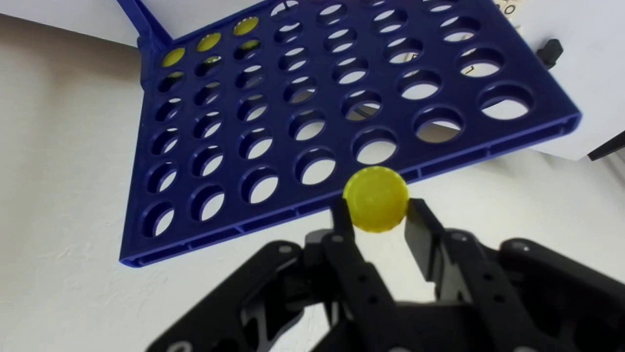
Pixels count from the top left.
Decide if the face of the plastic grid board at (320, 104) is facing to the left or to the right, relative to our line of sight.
left

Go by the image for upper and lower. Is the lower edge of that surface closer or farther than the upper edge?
closer

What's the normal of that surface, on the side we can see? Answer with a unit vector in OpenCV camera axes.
(-0.34, -0.48, -0.81)

